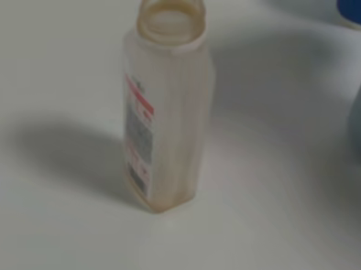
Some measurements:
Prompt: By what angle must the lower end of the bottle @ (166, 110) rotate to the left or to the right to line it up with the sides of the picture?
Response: turn it 2 degrees right

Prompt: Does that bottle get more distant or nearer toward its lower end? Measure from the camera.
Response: more distant

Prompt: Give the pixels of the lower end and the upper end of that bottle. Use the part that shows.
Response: (162, 212) and (170, 0)

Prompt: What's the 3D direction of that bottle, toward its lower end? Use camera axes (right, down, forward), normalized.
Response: x=-0.04, y=0.74, z=0.67

